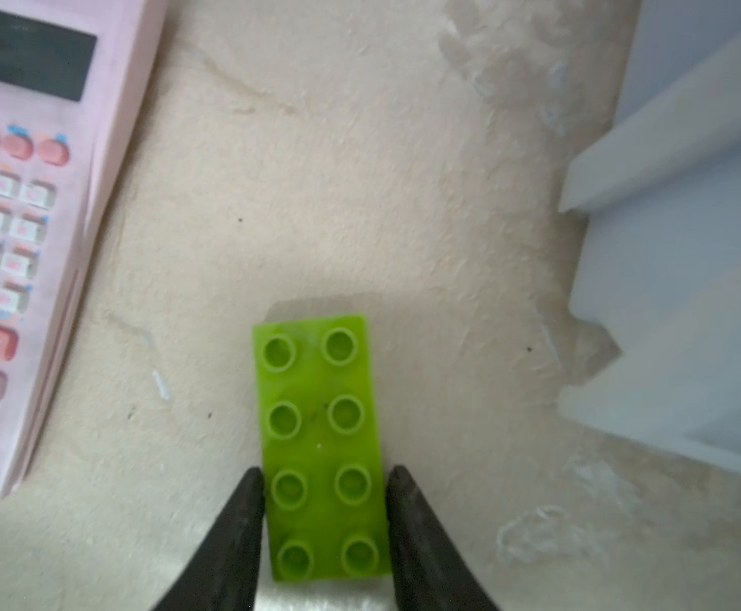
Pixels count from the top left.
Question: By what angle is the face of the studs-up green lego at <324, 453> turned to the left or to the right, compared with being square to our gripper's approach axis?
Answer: 3 degrees left

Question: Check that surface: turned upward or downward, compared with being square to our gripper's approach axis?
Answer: up

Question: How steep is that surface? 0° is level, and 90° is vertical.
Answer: 2 degrees

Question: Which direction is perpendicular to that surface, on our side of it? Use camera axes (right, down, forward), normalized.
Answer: [0.08, -0.08, -0.99]

